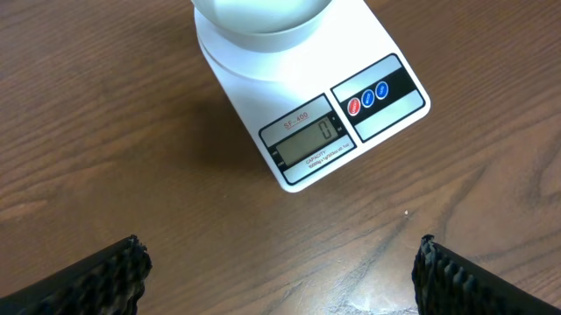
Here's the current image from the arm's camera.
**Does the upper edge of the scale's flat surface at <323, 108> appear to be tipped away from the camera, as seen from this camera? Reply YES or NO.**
YES

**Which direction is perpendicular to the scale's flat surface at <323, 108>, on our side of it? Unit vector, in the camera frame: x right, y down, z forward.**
(0.00, -0.08, -1.00)

